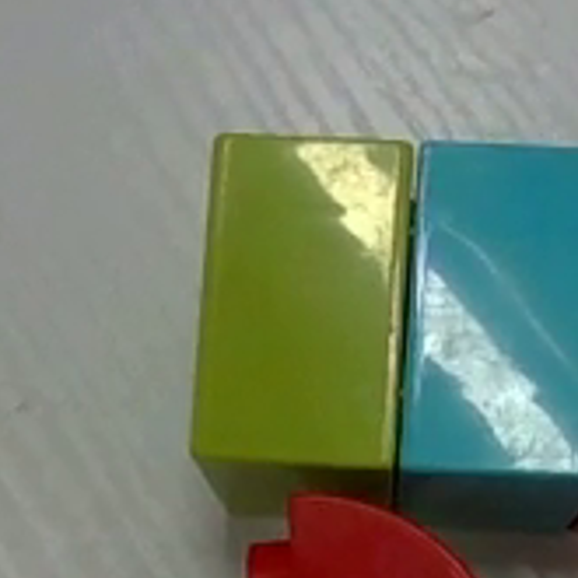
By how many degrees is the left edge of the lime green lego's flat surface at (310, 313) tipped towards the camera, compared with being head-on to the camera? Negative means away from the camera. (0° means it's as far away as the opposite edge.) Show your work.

Normal (right, down, forward): (-0.06, -0.31, -0.95)
Result: -3

